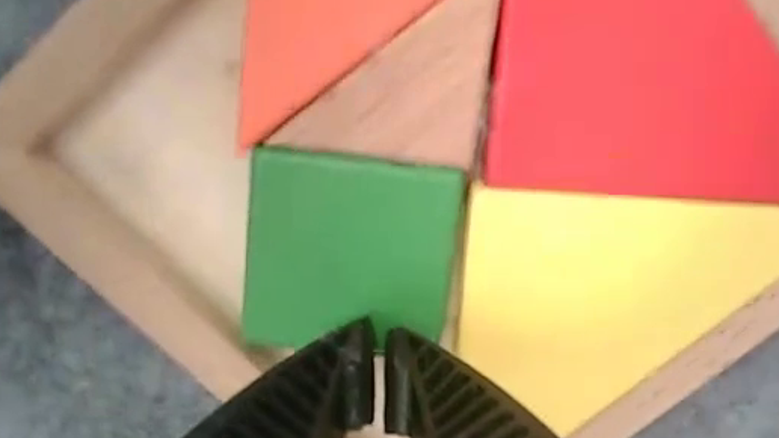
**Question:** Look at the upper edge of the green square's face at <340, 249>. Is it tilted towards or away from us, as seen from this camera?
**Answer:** Towards

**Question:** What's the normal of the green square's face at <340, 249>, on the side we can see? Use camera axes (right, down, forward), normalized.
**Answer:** x=-0.02, y=0.32, z=-0.95

